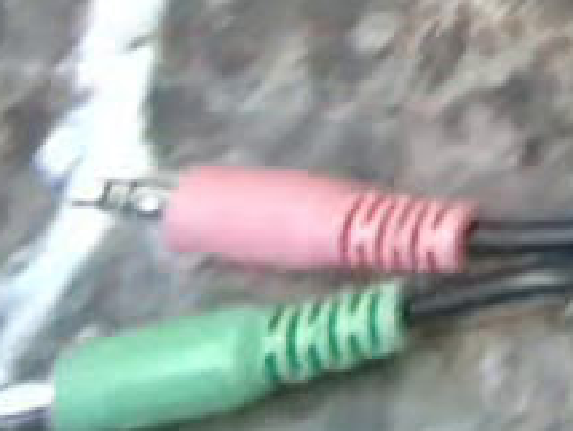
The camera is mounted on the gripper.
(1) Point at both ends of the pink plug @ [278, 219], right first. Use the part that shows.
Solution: [468, 246] and [75, 191]
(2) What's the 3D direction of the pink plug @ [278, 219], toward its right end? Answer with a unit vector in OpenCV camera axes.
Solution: x=0.81, y=0.19, z=-0.55
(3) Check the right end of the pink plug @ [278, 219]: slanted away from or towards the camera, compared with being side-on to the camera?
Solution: towards
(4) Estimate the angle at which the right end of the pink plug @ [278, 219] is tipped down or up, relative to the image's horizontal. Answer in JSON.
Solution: {"direction": "down", "degrees": 8}
